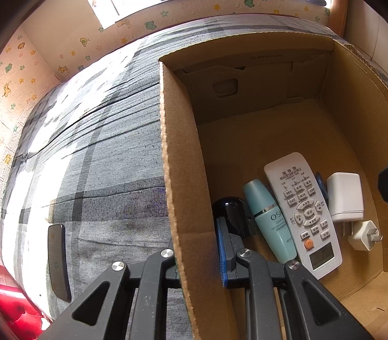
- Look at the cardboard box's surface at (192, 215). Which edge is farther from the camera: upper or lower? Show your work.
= Normal (right, down, forward): x=0.83, y=-0.35, z=-0.43
Result: Upper
